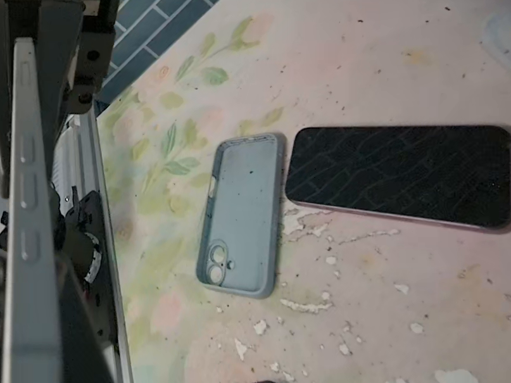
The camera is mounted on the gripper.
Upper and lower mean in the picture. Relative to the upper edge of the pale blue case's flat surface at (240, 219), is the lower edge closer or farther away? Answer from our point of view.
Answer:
closer
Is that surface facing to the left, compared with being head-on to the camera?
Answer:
yep
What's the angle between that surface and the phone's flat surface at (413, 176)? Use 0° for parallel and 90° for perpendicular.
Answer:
1°
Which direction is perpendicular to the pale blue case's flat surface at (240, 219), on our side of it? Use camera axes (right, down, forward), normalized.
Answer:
[-0.55, -0.41, -0.73]
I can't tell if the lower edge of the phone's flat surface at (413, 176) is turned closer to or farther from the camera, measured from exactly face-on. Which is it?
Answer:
closer
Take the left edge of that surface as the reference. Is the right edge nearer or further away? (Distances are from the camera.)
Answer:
nearer
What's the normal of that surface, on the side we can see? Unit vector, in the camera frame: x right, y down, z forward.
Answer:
[-0.55, -0.43, -0.72]
